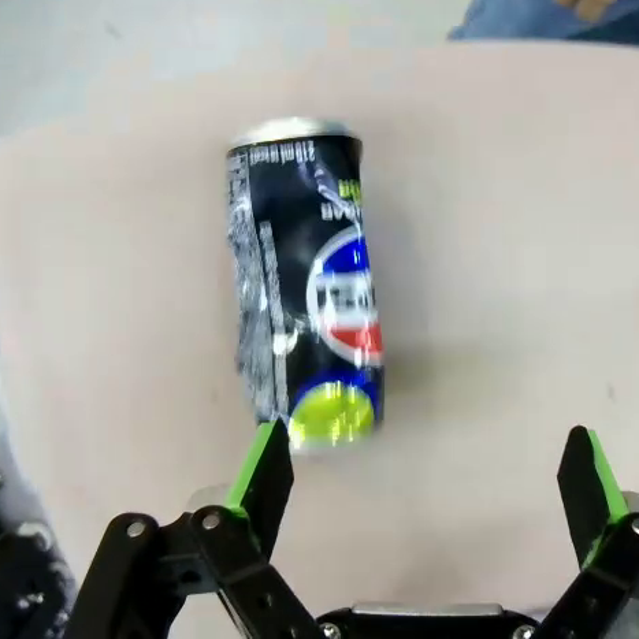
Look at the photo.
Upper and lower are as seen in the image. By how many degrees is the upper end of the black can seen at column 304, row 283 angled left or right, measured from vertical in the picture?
6° left.
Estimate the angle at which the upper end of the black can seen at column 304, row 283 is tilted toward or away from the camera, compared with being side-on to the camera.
6° toward.
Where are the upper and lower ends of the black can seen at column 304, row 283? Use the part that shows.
column 288, row 119 and column 325, row 446
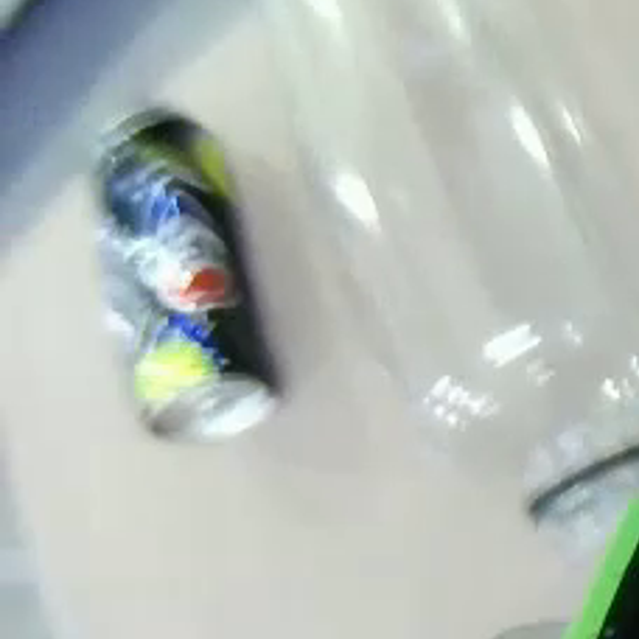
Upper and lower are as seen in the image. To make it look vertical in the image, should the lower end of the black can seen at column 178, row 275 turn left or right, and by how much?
Turn it 12° left.
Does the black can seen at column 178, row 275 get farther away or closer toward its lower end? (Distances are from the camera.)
Closer.
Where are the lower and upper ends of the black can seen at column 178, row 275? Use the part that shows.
column 218, row 438 and column 149, row 110
